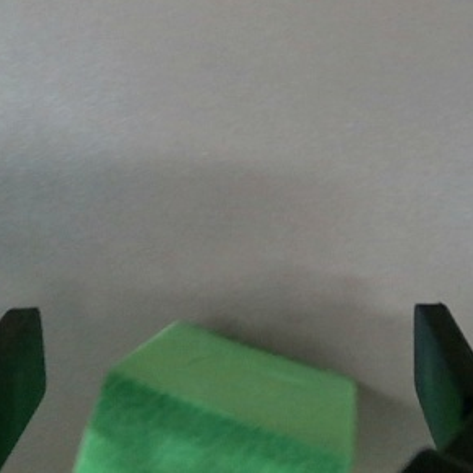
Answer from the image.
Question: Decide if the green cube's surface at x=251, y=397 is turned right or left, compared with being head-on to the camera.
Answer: right

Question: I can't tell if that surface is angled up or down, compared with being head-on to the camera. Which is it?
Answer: up

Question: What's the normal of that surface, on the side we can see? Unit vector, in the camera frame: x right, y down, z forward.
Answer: (0.29, -0.95, -0.12)

